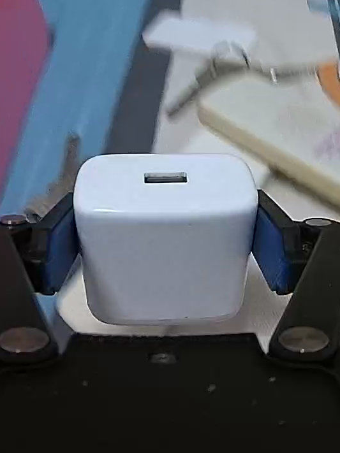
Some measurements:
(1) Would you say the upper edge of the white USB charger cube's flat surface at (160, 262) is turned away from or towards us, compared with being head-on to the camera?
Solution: towards
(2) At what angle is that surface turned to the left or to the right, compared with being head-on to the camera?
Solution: 0°
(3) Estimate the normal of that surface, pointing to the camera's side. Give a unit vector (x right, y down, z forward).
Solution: (0.02, 0.58, -0.82)
